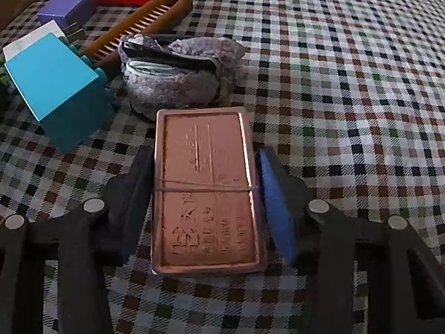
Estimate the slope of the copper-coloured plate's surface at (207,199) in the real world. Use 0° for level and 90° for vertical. 2 degrees
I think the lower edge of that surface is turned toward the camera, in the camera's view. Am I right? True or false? true
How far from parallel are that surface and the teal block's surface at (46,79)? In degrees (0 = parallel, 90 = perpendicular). 2 degrees
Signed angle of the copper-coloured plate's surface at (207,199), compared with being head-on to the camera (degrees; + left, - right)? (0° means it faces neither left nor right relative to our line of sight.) 0
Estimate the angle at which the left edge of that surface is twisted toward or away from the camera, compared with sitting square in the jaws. away from the camera by 1 degree
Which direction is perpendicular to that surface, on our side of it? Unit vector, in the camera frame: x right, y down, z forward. x=0.05, y=-0.39, z=-0.92
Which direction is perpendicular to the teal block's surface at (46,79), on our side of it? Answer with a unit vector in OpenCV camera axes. x=0.03, y=-0.42, z=-0.91
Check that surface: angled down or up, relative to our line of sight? up
